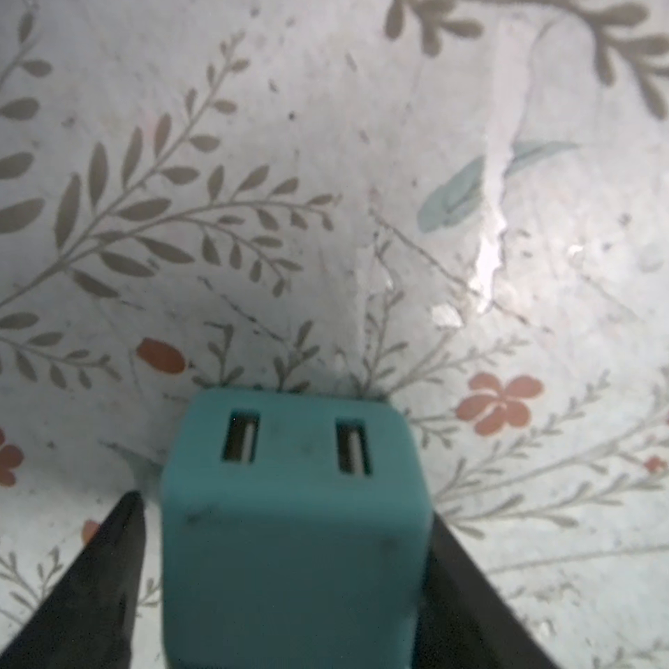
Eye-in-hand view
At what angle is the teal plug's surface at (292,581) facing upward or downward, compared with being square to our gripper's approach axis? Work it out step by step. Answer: Normal (right, down, forward): [0.09, 0.40, -0.91]
Fingers: [-0.13, -0.59, 0.80]
Result: 12° upward.
